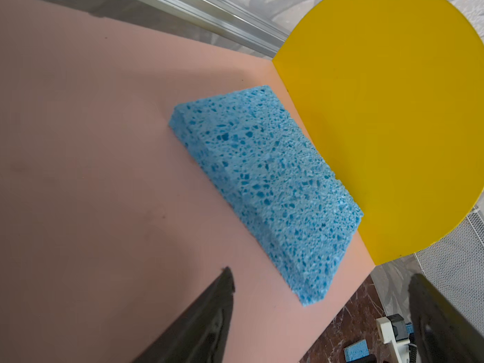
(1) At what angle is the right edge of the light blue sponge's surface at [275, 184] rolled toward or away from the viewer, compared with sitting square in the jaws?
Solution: 40 deg away
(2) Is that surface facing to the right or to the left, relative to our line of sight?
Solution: right
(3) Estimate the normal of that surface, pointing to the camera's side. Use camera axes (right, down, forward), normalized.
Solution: [0.42, -0.42, -0.80]
